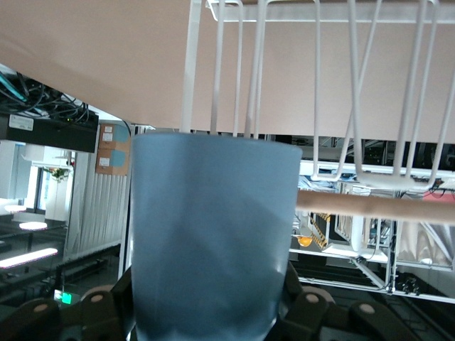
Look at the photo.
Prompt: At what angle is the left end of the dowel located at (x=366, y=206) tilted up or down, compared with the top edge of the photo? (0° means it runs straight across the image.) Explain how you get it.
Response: Ends: left (x=296, y=201); right (x=454, y=214)
Result: Up by 5°

